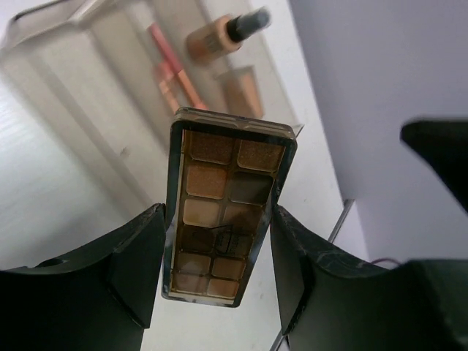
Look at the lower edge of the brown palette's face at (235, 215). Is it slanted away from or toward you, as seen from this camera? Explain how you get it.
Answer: Normal (right, down, forward): x=0.02, y=0.50, z=-0.87
Result: Away from me
